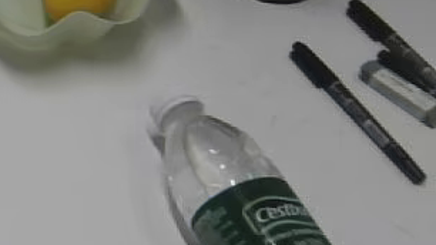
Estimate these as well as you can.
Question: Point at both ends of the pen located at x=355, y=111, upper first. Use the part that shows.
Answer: x=292, y=45 and x=422, y=181

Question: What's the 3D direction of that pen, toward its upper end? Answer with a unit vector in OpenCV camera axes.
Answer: x=-0.50, y=-0.68, z=0.54

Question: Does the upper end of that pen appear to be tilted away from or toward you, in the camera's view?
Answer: Away

